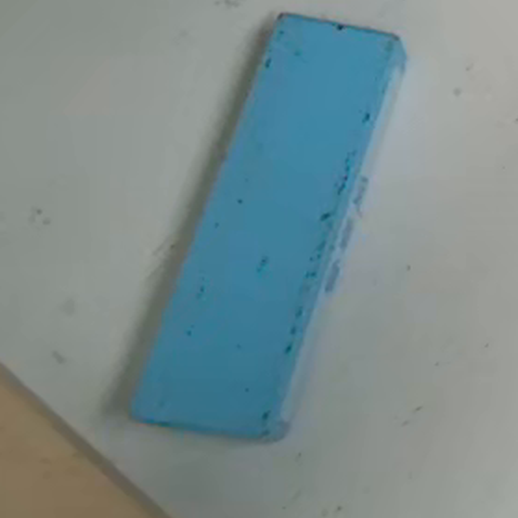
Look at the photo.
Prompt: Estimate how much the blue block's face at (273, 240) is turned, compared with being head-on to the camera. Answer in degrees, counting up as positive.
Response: 14

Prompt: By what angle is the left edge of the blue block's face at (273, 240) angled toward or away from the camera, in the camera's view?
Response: 16 deg away

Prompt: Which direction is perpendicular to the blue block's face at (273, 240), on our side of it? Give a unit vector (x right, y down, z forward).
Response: x=-0.27, y=-0.22, z=-0.94

